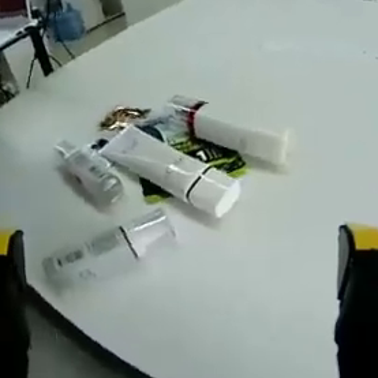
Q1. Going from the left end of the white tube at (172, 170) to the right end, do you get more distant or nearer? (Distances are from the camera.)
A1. Nearer

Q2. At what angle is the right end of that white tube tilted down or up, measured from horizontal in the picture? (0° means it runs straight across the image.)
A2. Down by 28 deg

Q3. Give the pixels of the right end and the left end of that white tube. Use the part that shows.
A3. (235, 202) and (109, 135)

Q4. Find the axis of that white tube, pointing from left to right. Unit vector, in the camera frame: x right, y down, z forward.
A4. (0.71, 0.40, -0.58)

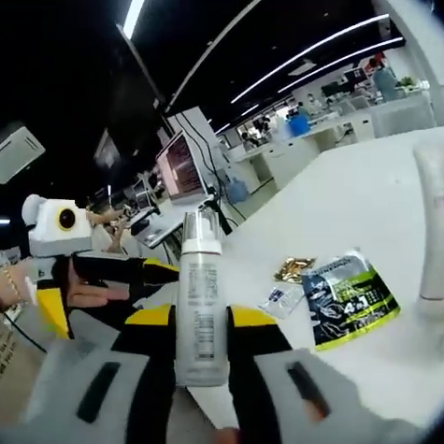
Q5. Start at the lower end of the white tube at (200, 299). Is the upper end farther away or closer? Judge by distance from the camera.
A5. Farther away

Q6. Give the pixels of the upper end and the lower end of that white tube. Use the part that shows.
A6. (200, 211) and (200, 386)

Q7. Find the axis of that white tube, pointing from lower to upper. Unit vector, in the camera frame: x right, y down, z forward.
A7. (-0.06, -0.79, 0.62)

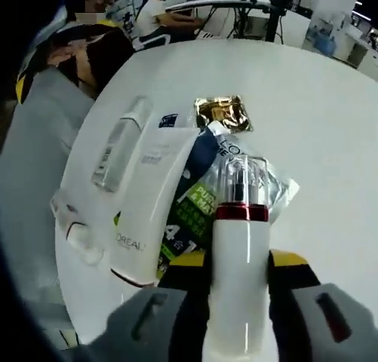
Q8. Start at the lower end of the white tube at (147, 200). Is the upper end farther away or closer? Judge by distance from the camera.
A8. Farther away

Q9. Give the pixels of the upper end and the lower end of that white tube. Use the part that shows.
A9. (179, 120) and (131, 284)

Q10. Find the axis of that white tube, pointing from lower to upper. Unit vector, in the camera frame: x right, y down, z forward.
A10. (0.24, -0.87, 0.42)

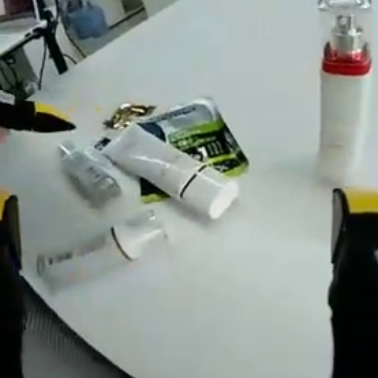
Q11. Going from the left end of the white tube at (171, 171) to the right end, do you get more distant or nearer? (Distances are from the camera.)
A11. Nearer

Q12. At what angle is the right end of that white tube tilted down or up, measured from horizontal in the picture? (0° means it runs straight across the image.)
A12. Down by 29 deg

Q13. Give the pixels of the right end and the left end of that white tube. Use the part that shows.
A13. (232, 203) and (111, 135)

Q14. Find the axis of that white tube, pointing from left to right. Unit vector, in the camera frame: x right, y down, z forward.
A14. (0.66, 0.39, -0.64)

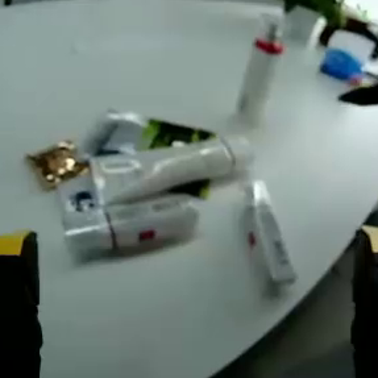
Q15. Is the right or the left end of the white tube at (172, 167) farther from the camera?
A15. The right end

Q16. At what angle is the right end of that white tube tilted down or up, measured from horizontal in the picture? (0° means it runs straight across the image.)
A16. Up by 13 deg

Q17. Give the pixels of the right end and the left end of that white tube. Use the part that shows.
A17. (250, 147) and (94, 184)

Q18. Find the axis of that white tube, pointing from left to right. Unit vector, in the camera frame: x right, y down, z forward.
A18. (0.92, -0.25, 0.30)

